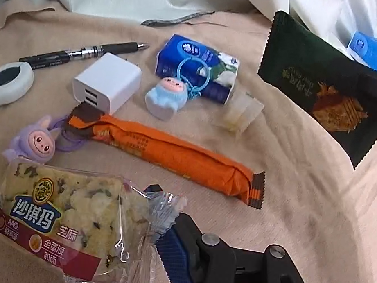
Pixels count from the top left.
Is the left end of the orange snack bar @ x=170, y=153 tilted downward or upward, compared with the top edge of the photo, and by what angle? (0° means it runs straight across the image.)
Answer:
upward by 22 deg
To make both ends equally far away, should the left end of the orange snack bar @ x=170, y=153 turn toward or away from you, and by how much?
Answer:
turn it away from me by 2 deg
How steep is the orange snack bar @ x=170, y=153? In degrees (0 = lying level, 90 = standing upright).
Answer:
0 deg
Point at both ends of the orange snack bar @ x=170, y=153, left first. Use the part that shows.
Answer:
x=70, y=114 and x=267, y=192
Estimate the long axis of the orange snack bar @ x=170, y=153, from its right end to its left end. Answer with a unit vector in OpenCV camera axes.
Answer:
(-0.93, -0.36, -0.08)
